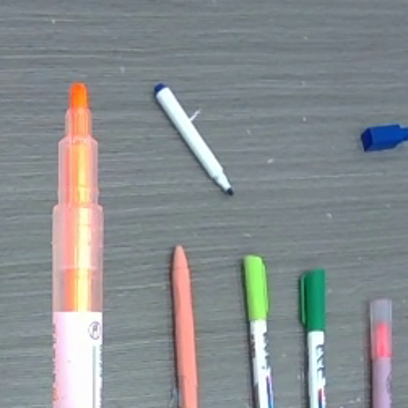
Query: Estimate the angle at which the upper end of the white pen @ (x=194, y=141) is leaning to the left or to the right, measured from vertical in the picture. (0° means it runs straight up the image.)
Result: to the left by 34°
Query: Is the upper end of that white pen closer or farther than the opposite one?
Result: farther
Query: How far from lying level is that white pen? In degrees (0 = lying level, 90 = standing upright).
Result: 1°
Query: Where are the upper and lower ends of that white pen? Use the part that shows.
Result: (x=156, y=85) and (x=231, y=194)
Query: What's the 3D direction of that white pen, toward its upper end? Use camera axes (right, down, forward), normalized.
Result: x=-0.57, y=-0.81, z=0.16
